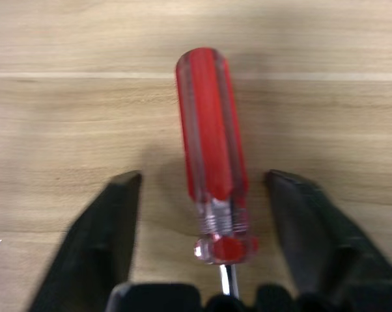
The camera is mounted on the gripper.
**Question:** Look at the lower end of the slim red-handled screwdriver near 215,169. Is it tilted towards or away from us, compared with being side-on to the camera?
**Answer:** Towards us.

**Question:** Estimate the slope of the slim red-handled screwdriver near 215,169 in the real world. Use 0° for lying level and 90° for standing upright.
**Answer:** 5°.

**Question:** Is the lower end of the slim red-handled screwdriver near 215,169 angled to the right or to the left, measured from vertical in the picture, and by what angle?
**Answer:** 8° to the right.

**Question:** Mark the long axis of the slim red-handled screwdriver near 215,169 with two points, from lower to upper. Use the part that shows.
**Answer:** 232,297 and 199,48

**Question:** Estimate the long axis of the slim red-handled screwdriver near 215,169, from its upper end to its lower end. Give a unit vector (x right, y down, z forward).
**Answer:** [0.12, 0.97, -0.19]

